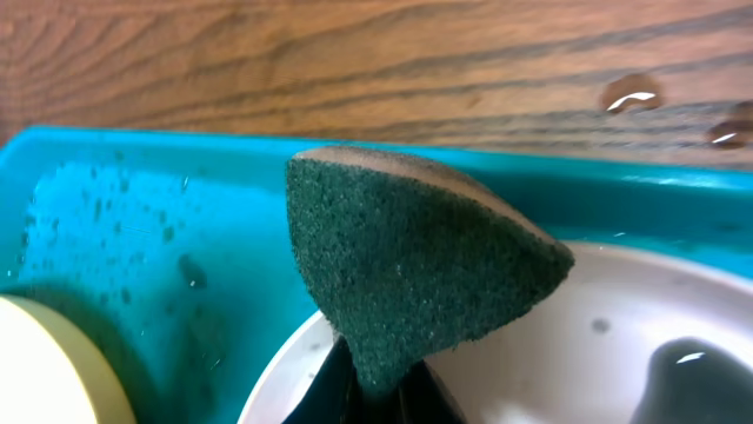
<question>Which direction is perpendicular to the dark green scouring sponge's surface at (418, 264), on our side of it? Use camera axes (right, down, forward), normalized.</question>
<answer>x=-0.18, y=0.12, z=-0.98</answer>
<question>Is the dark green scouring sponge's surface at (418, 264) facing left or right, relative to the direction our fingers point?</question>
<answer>left</answer>
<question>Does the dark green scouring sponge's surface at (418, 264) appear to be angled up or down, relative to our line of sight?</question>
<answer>down</answer>
